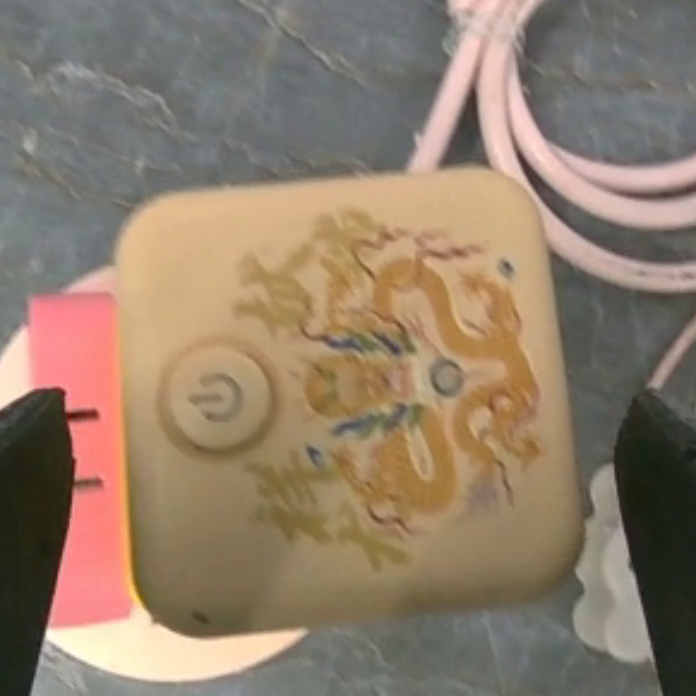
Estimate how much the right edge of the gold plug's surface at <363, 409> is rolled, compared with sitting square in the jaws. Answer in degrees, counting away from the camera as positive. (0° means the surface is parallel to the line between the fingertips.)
1
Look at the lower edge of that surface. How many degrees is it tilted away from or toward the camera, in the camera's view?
5 deg toward.
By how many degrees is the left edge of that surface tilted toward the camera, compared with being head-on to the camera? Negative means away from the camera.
2
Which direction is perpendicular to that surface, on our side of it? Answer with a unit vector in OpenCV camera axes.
x=0.02, y=-0.14, z=-0.99
